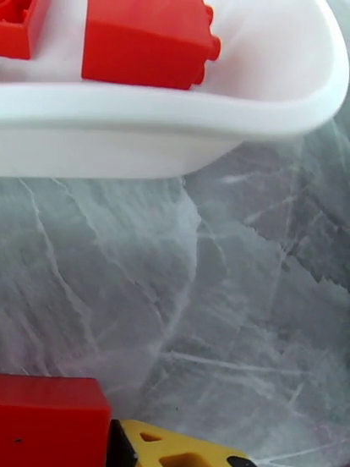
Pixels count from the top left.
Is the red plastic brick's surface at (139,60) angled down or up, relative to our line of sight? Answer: Down
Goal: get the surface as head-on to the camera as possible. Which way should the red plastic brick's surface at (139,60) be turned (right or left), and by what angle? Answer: Turn it right by 3 degrees
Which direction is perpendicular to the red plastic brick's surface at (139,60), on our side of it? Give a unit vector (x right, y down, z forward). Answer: (-0.09, 0.97, -0.22)
